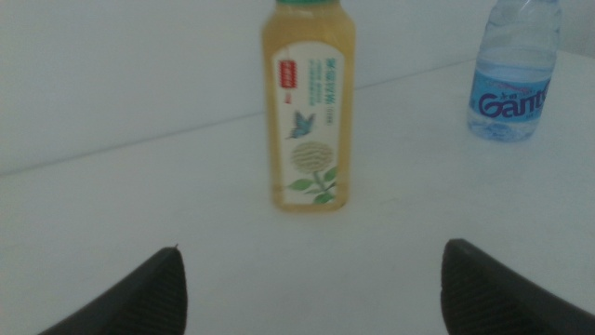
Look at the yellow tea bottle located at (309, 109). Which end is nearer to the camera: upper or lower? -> The upper end
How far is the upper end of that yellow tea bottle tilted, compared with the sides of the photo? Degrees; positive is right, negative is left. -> -1
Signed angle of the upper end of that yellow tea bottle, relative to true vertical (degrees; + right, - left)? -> 1
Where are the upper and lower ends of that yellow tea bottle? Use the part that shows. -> (308, 0) and (310, 210)
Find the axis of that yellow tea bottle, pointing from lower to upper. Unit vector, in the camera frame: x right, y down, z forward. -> x=-0.02, y=-0.89, z=-0.45
